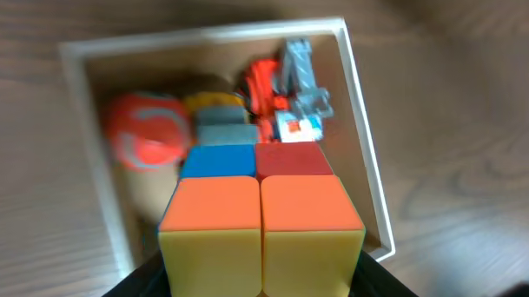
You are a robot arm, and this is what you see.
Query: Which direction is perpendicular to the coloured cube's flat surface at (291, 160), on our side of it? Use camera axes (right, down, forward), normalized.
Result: x=0.01, y=-0.88, z=-0.47
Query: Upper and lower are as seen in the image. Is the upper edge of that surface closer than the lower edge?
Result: No
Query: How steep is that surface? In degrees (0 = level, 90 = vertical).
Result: 61°
